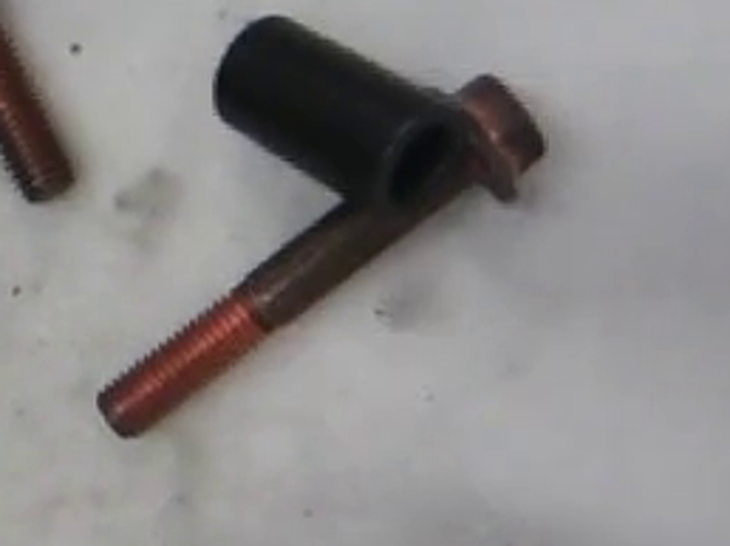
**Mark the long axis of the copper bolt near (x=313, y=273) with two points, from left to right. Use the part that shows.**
(x=103, y=416) and (x=536, y=122)

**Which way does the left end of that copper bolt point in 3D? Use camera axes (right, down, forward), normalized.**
[-0.83, 0.56, 0.06]

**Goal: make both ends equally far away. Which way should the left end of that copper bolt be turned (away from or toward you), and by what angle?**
Turn it toward me by 6 deg

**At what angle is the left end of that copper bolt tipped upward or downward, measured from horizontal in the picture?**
Down by 34 deg

